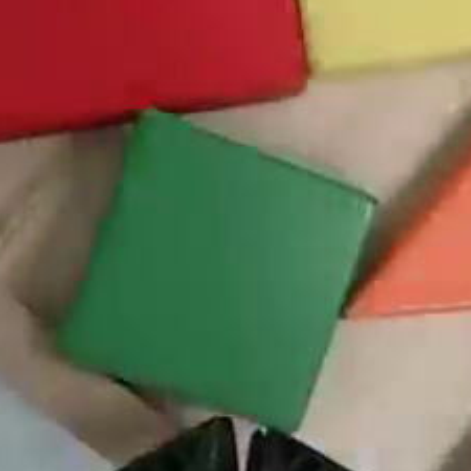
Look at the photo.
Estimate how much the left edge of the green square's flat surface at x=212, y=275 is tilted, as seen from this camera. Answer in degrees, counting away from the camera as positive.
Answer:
4
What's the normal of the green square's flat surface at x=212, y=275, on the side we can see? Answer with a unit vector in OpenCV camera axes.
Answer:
(-0.04, -0.05, -1.00)
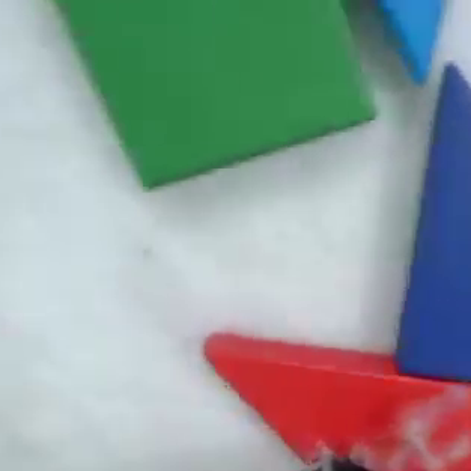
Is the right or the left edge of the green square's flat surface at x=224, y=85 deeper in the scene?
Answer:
The left edge.
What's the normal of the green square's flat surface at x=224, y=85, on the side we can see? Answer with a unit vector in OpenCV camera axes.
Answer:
(-0.13, 0.23, -0.96)
